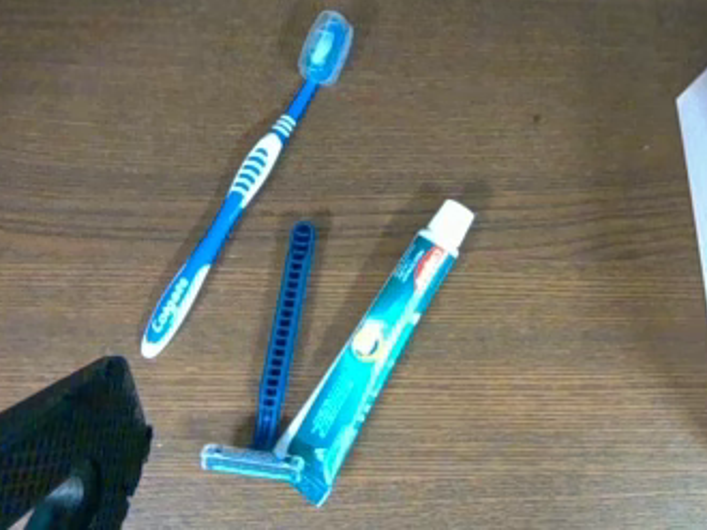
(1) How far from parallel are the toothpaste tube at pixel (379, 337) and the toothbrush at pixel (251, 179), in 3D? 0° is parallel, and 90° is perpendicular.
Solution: 6°
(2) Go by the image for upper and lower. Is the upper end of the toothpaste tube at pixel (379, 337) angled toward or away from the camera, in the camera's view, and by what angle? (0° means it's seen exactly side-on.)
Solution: toward the camera by 5°
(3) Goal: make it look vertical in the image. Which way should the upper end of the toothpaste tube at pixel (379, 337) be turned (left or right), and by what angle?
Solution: turn it left by 31°
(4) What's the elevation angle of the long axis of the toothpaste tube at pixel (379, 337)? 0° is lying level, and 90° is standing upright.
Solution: 5°
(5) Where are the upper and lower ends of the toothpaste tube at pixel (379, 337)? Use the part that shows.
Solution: (459, 203) and (289, 489)
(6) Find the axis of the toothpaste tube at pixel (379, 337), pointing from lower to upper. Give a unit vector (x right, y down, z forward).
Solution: [0.52, -0.85, -0.02]
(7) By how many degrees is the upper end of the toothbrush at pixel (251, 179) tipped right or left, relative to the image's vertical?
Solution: right by 32°
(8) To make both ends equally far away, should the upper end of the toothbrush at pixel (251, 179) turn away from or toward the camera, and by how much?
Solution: turn it toward the camera by 6°
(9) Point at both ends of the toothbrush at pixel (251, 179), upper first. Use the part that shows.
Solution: (350, 20) and (141, 356)
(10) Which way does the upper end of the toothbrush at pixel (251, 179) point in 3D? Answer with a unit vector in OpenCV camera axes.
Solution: [0.47, -0.88, 0.07]
